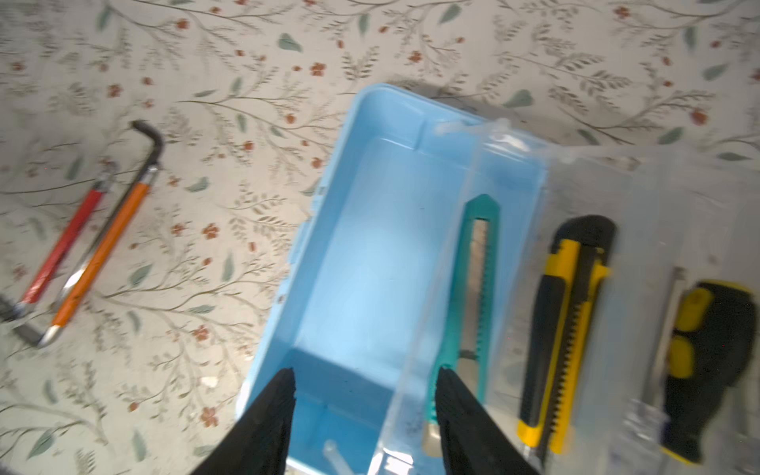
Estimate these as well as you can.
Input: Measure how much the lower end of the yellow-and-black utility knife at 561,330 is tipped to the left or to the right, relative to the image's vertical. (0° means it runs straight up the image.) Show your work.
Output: Ends: lower 536,460; upper 583,213
Result: To the left by 11 degrees.
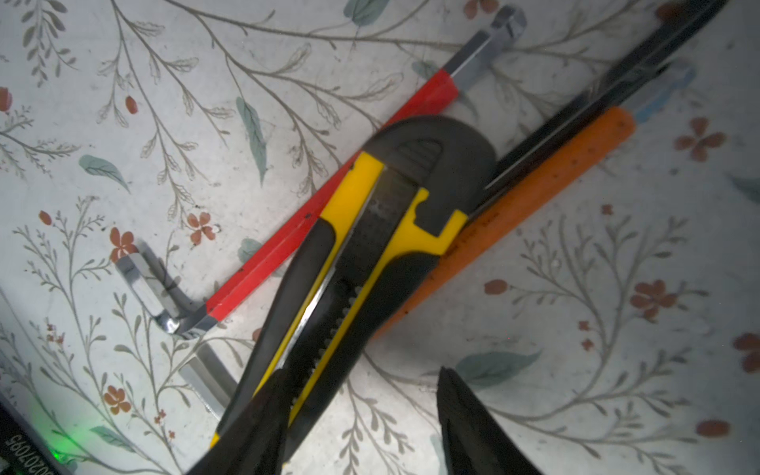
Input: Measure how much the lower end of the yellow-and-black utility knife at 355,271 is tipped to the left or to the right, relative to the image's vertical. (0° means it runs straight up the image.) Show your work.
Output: Ends: lower 228,459; upper 457,117
Result: To the left by 34 degrees.
